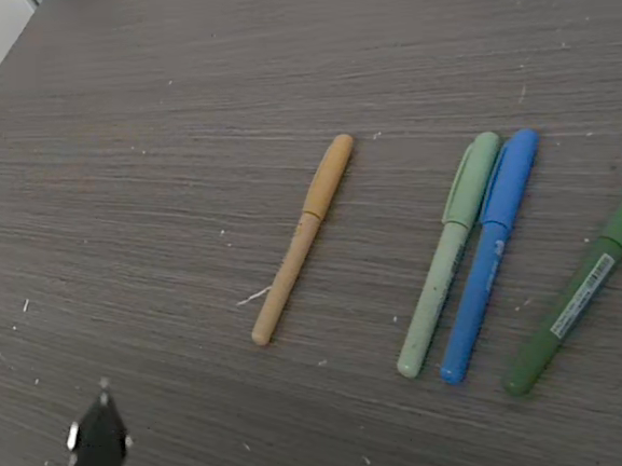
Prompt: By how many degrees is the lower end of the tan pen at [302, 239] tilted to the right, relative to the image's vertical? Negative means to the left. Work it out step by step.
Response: Ends: lower [258, 345]; upper [346, 133]
Result: -23

